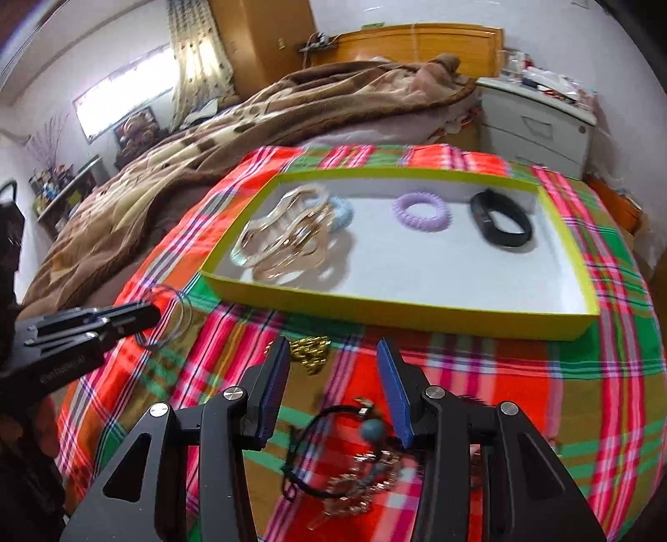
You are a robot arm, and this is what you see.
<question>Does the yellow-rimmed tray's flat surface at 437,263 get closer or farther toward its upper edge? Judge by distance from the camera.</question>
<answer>farther</answer>
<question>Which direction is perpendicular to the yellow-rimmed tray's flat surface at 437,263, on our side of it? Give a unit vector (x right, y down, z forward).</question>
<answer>[-0.17, -0.65, -0.74]</answer>
